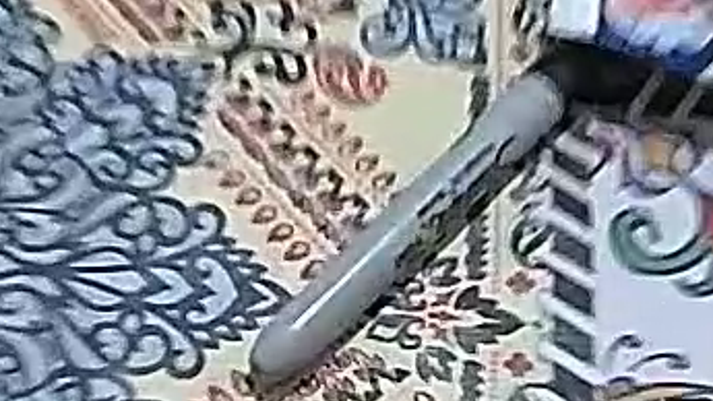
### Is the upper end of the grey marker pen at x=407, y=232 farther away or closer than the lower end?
Farther away.

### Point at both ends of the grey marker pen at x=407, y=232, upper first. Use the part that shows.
x=557, y=78 and x=256, y=385

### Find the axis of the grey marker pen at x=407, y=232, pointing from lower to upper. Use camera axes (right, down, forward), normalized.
(0.65, -0.64, 0.41)

